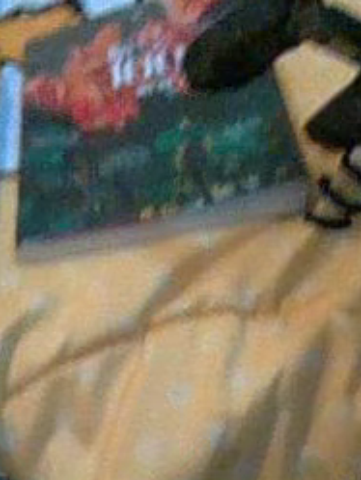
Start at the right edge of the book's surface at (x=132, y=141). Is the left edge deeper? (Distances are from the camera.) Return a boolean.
true

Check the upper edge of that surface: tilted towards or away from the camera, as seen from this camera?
away

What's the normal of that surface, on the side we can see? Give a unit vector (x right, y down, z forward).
x=-0.17, y=-0.74, z=-0.65

